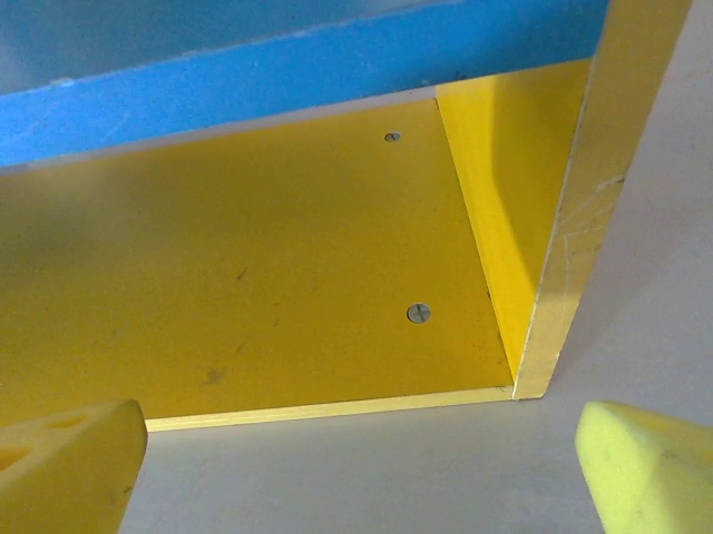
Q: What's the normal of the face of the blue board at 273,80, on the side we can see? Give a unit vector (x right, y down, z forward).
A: [0.03, 0.74, -0.67]
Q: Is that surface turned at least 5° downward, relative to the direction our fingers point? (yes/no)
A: Yes
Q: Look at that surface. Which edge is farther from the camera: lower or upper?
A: The lower edge
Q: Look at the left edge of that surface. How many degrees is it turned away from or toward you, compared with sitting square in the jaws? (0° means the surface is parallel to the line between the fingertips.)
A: Toward me by 2°
